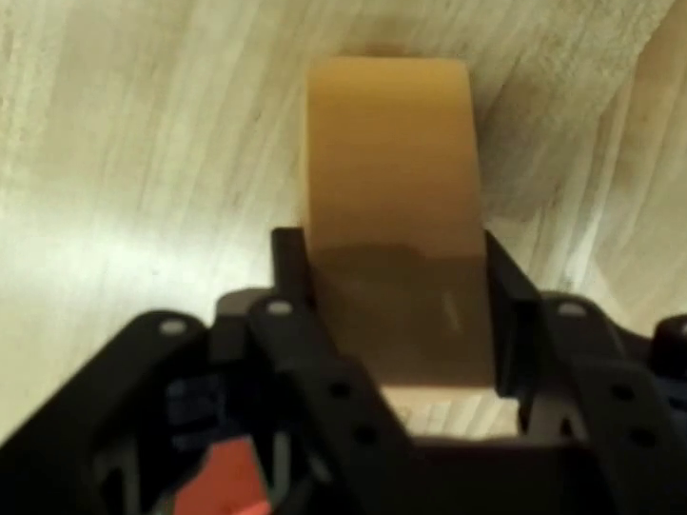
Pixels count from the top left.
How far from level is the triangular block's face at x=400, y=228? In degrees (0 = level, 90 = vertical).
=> 42 deg
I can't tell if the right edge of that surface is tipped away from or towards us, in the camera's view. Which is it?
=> away from us
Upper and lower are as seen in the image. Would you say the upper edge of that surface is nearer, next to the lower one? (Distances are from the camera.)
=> no
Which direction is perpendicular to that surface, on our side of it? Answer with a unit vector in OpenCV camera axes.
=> x=0.07, y=-0.19, z=-0.98
